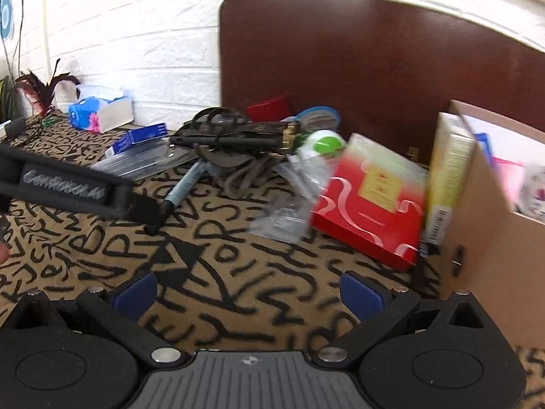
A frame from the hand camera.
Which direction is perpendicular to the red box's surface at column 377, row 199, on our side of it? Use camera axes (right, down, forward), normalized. x=0.14, y=-0.60, z=-0.79
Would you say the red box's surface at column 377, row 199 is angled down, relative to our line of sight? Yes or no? no
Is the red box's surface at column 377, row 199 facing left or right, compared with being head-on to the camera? right
